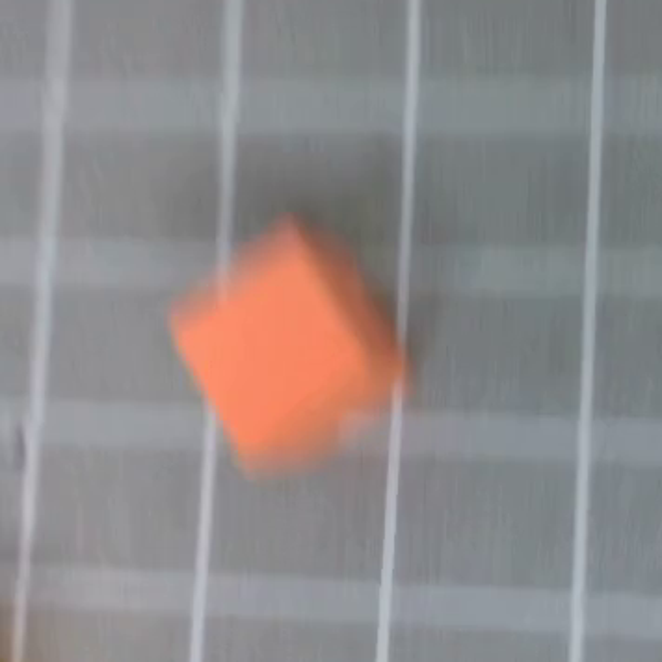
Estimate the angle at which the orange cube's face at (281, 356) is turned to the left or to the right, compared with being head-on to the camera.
to the left by 22°
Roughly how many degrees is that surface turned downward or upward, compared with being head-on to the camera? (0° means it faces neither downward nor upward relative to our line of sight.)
upward by 5°
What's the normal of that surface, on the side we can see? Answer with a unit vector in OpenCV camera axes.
x=-0.34, y=-0.11, z=-0.94
